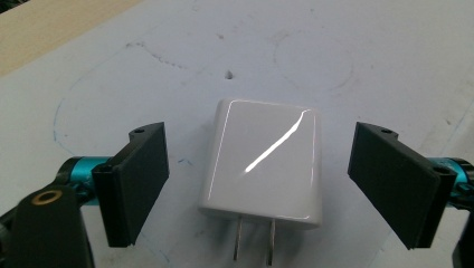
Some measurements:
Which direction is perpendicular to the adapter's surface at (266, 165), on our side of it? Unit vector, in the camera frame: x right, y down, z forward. [0.00, -0.43, -0.90]
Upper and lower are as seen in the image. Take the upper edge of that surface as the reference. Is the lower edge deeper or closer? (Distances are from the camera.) closer
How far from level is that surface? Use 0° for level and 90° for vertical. 1°
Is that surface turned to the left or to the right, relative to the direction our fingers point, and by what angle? 0°
